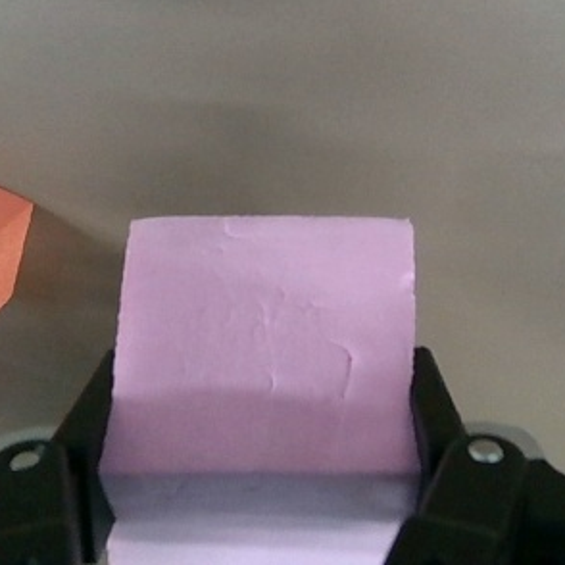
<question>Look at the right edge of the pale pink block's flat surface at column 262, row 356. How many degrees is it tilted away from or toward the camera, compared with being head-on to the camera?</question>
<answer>Toward by 4°.</answer>
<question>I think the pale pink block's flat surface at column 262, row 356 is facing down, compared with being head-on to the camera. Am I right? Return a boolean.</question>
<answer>False</answer>
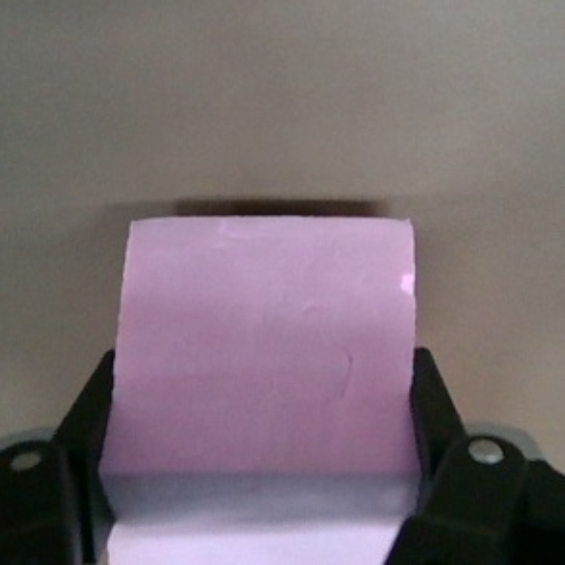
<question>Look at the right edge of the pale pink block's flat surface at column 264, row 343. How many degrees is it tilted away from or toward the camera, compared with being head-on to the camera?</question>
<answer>Toward by 3°.</answer>
